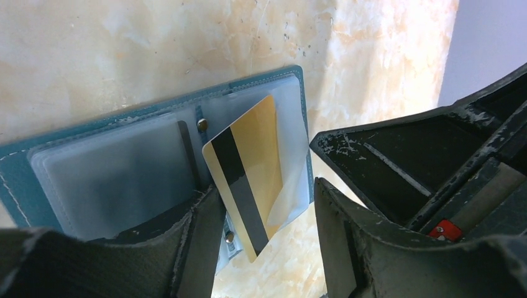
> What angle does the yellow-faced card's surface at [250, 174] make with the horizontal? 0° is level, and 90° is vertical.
11°
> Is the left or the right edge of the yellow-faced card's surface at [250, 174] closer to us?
Left
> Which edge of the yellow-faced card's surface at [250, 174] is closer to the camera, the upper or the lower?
Upper
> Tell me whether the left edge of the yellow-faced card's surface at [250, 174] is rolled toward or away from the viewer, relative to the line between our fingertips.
Toward
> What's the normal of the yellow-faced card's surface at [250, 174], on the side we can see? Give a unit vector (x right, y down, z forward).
[0.80, 0.13, -0.58]
